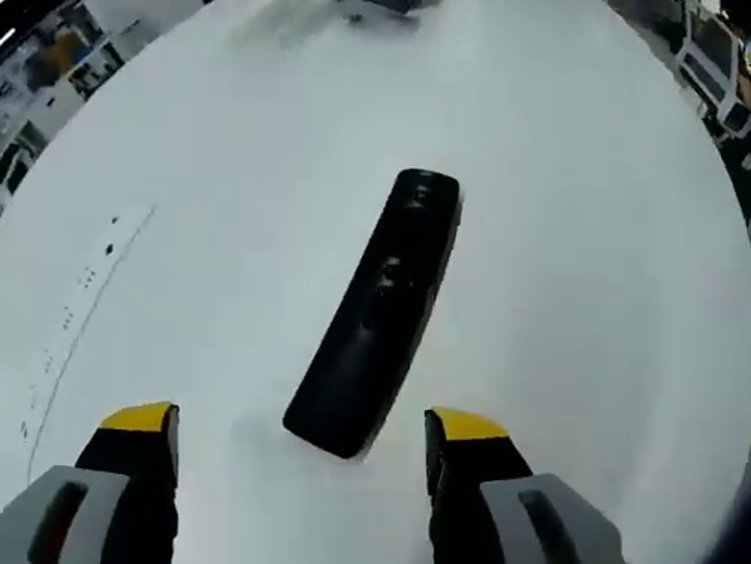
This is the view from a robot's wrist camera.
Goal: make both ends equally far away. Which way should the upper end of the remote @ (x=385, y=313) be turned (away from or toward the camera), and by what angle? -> Turn it 18° toward the camera
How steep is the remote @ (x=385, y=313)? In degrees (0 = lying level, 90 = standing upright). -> 1°
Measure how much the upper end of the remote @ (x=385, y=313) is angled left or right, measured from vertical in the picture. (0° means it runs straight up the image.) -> 22° right
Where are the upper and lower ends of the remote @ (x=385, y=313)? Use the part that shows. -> (x=436, y=171) and (x=321, y=449)
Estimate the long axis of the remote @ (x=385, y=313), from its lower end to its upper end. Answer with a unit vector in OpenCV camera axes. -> [0.37, -0.88, 0.32]
